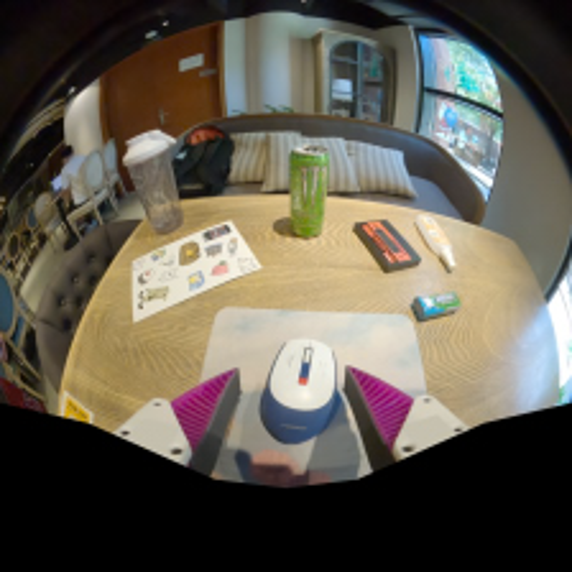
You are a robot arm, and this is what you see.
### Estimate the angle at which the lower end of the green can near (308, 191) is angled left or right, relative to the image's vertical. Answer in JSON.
{"direction": "left", "degrees": 2}

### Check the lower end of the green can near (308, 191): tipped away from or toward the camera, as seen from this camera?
Away.

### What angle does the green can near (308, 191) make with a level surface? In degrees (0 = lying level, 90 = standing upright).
89°.

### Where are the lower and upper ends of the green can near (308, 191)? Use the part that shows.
(306, 236) and (309, 146)

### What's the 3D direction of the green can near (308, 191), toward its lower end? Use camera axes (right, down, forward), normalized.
(0.03, 0.64, 0.77)

